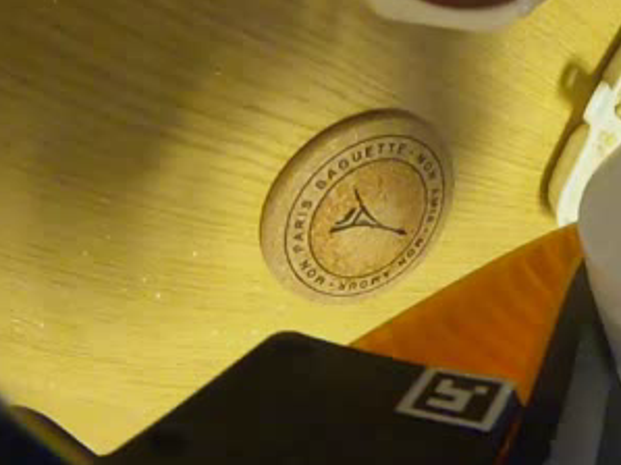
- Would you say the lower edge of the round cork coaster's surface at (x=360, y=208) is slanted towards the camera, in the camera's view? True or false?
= false
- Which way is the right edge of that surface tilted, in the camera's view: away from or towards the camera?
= away
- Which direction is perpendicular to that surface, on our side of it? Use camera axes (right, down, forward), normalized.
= (0.58, 0.44, -0.69)
